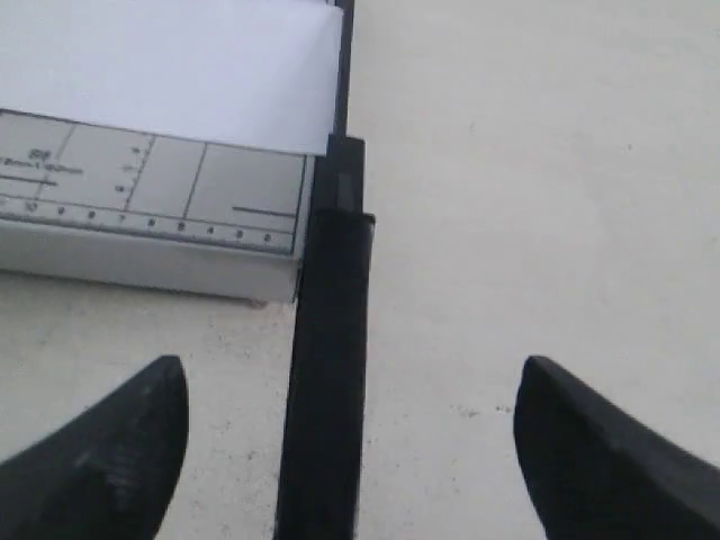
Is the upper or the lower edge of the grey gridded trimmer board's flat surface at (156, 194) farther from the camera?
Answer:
upper
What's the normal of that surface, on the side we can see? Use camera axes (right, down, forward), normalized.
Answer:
[0.16, -0.56, -0.82]
